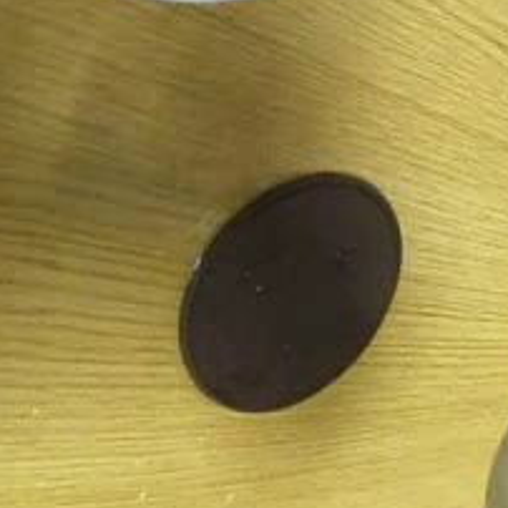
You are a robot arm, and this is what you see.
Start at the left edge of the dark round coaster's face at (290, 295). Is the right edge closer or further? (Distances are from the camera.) Further
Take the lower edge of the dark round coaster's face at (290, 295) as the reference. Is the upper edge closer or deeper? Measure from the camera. Closer
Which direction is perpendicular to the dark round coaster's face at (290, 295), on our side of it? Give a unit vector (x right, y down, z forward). x=0.56, y=0.41, z=-0.72
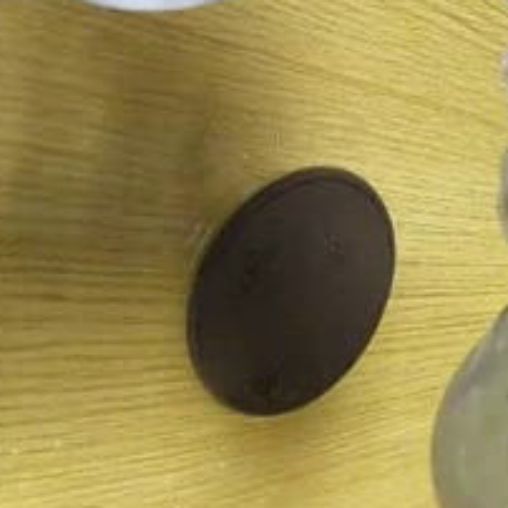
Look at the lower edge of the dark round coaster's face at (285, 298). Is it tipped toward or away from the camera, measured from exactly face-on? Away from the camera
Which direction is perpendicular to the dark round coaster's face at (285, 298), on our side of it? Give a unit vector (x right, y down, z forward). x=0.64, y=0.32, z=-0.70
